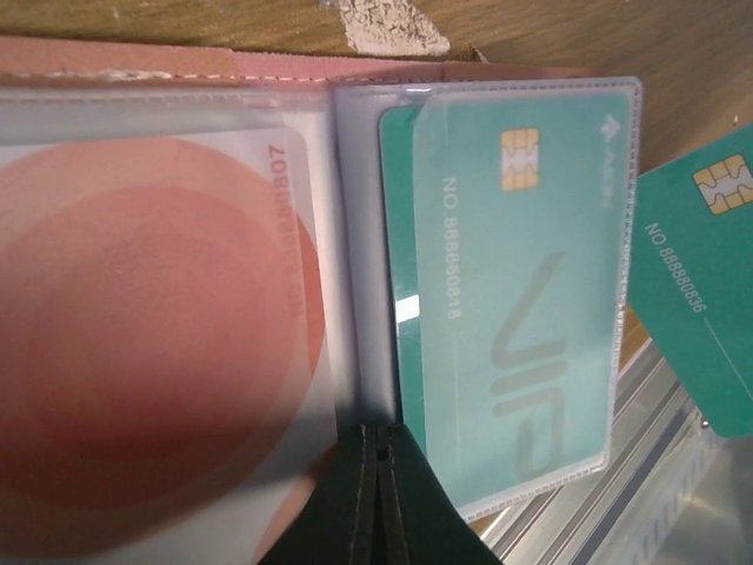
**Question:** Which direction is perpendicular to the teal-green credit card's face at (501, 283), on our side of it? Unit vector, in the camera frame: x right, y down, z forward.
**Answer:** x=0.36, y=0.25, z=-0.90

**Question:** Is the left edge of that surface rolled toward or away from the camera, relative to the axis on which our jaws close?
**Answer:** toward

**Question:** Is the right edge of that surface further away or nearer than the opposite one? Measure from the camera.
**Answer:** further away

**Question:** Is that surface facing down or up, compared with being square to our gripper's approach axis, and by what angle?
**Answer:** 9 degrees up

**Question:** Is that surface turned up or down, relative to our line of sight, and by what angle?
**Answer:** 18 degrees down

